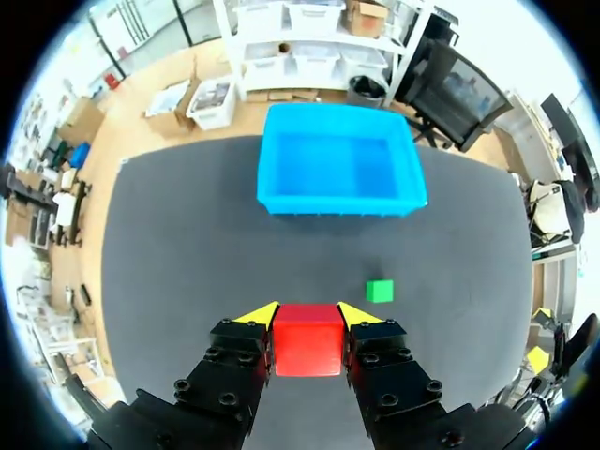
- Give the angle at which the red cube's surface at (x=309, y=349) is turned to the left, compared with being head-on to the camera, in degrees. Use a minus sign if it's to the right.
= -3
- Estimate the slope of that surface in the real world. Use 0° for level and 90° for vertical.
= 9°
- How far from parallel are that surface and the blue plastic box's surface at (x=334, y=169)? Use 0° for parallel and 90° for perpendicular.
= 7°
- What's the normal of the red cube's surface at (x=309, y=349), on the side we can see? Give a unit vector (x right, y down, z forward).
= [-0.01, -0.08, -1.00]
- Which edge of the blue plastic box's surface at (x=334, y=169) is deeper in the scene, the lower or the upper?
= the upper edge
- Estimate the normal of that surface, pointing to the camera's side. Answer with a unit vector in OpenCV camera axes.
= [0.00, -0.20, -0.98]
